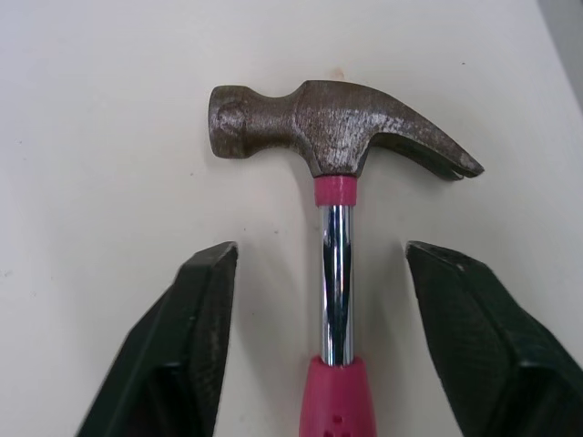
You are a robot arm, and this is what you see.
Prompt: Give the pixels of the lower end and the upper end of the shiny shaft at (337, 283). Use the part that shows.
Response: (337, 365) and (337, 206)

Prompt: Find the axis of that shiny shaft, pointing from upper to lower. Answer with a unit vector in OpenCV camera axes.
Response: x=0.00, y=1.00, z=-0.02

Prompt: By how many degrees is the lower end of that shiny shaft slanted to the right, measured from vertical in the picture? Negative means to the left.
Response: 0

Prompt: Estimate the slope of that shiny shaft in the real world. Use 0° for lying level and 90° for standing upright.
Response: 1°.

